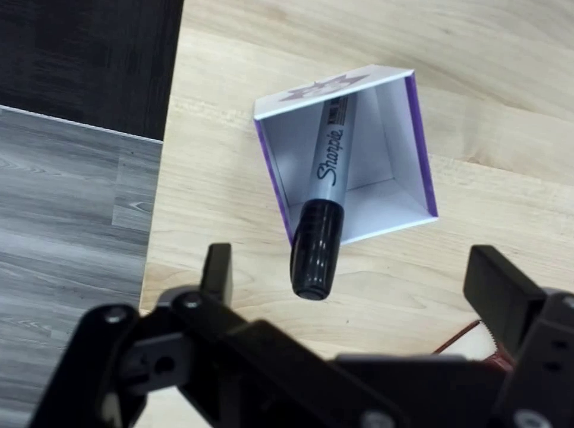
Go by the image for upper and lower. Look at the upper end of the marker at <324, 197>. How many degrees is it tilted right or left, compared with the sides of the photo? right by 10°
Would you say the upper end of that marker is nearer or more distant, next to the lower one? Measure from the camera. more distant
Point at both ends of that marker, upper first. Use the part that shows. <342, 92> and <307, 299>
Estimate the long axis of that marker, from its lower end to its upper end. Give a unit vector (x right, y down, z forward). x=0.18, y=-0.86, z=0.47
